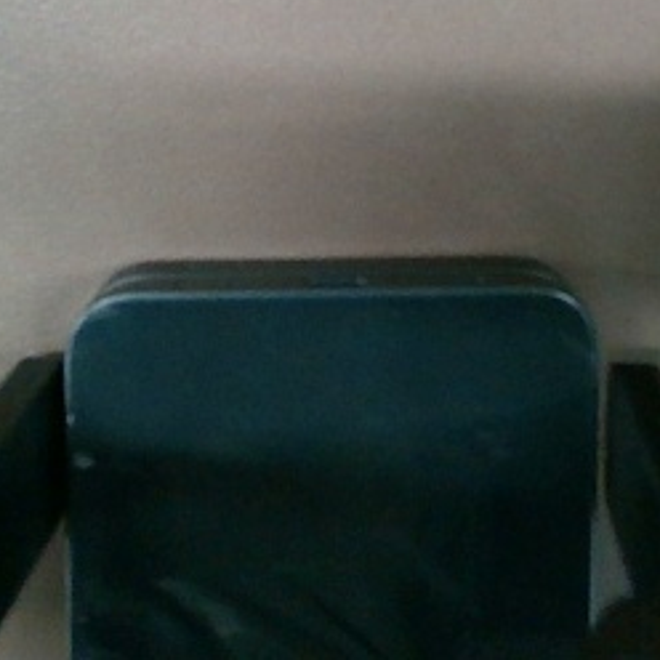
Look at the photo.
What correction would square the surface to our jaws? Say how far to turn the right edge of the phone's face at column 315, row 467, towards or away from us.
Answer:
turn it 2° towards us
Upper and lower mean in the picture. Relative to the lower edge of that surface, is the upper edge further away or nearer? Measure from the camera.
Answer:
nearer
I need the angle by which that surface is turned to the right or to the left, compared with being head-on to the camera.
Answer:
3° to the left
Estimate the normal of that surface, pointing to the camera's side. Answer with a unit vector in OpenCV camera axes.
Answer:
[-0.03, 0.31, -0.95]
